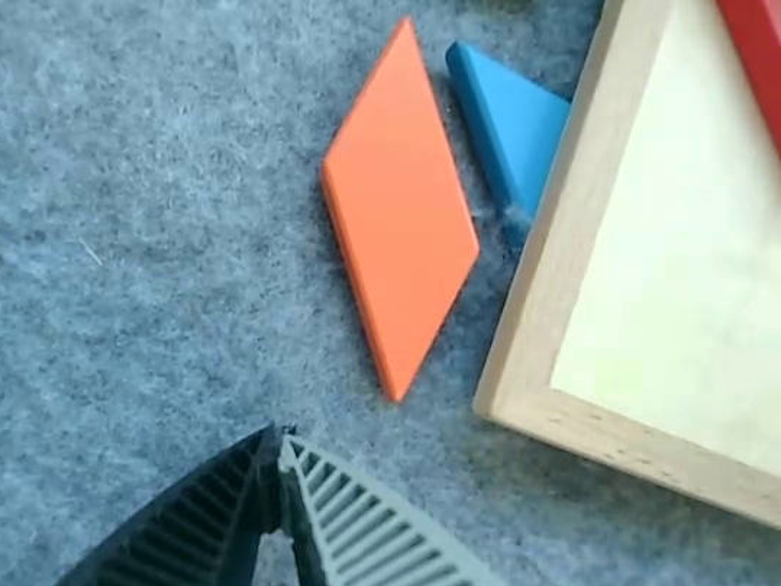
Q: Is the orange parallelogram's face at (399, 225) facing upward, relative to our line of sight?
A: yes
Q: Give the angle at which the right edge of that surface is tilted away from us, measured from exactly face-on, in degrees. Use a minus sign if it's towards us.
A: 14
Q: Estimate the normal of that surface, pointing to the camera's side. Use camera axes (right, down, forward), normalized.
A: (0.22, -0.11, -0.97)
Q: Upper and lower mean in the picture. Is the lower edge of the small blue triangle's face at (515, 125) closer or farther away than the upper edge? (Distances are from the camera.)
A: closer
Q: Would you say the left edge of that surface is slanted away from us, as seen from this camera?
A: no
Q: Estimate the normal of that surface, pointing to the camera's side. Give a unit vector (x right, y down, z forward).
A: (0.28, -0.10, -0.95)
